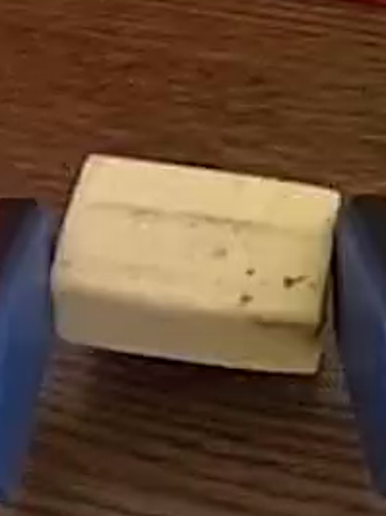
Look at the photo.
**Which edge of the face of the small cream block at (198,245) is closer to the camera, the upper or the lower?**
Lower.

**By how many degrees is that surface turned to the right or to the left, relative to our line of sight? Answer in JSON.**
{"direction": "right", "degrees": 4}

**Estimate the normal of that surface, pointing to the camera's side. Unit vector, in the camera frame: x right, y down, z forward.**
x=0.05, y=-0.59, z=-0.80

